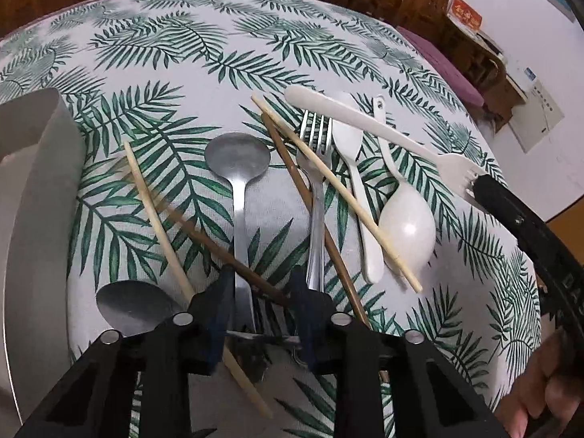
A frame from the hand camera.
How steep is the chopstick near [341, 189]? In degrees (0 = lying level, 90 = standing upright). 3 degrees.
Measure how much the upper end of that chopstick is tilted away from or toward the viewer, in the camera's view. Away by 14 degrees.
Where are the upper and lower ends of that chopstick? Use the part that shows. [251, 95] and [420, 292]
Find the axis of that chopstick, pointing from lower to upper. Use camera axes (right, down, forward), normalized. (-0.60, -0.77, 0.22)
